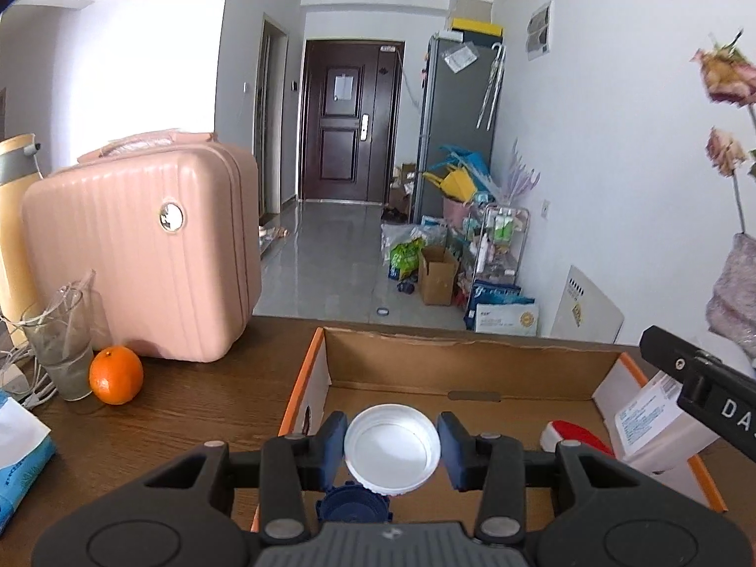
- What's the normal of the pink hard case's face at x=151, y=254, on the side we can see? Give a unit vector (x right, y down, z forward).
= x=0.02, y=0.42, z=-0.91
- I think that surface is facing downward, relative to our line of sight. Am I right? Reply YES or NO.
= YES
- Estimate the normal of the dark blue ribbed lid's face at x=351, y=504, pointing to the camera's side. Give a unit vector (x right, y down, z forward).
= x=0.03, y=-0.82, z=-0.57
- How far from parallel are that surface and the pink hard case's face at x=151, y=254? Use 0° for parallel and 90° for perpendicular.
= 80 degrees
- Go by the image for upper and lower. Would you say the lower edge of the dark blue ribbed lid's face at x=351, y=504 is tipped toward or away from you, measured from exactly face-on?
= Toward me
